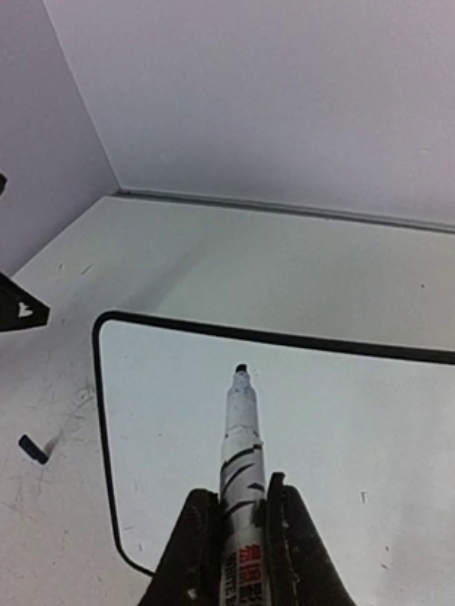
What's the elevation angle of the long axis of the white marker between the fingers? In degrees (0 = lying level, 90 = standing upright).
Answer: 16 deg
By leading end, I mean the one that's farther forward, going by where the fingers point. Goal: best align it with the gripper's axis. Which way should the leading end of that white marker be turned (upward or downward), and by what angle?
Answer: turn it up by 7 deg
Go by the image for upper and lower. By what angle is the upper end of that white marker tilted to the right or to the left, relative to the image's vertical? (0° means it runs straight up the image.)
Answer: left by 1 deg
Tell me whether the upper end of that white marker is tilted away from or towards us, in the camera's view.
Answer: away
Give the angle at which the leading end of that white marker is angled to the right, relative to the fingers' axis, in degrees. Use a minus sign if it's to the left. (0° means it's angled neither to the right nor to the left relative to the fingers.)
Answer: 0
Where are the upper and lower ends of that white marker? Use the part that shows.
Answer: (x=240, y=364) and (x=244, y=605)
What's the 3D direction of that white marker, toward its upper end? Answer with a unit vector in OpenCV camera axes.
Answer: [0.02, -0.41, 0.91]
